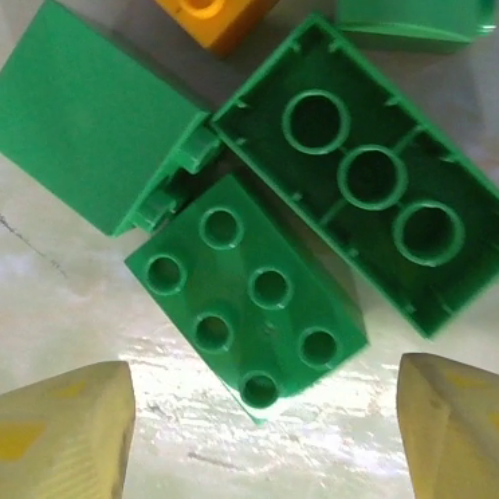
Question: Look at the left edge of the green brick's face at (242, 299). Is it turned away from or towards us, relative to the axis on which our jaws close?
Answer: Away.

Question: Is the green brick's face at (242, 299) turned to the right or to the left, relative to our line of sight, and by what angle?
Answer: Left by 11°.

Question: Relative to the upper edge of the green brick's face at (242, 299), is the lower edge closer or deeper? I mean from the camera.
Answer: Deeper.

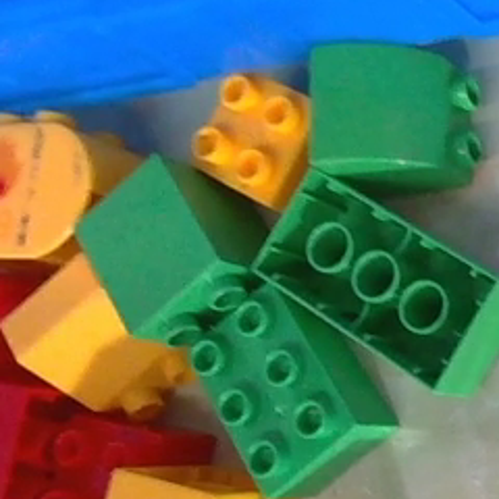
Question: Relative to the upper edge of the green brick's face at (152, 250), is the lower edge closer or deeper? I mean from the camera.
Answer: Closer.

